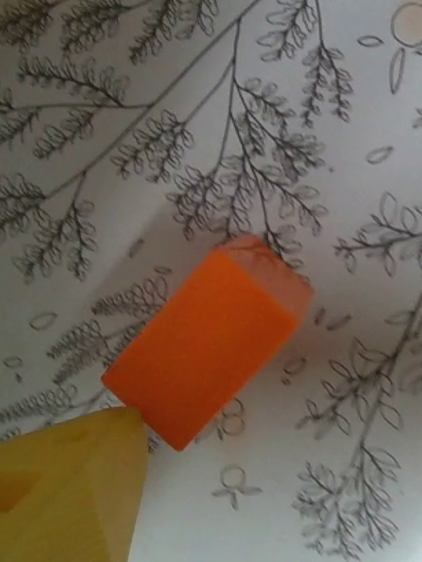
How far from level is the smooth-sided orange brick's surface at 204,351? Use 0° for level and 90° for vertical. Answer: 6 degrees
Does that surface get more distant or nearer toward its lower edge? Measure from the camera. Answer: More distant
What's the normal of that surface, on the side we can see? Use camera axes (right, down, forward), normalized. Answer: (-0.18, 0.21, -0.96)
